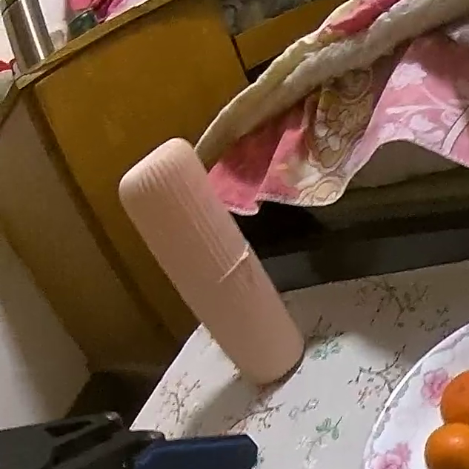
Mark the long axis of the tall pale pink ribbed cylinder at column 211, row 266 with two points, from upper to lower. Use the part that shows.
column 145, row 157 and column 288, row 371
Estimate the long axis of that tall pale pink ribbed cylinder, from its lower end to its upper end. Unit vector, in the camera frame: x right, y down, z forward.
(-0.54, -0.79, -0.30)
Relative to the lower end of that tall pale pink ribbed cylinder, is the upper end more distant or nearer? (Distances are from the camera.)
Nearer
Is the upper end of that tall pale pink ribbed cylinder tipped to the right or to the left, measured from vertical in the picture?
Left
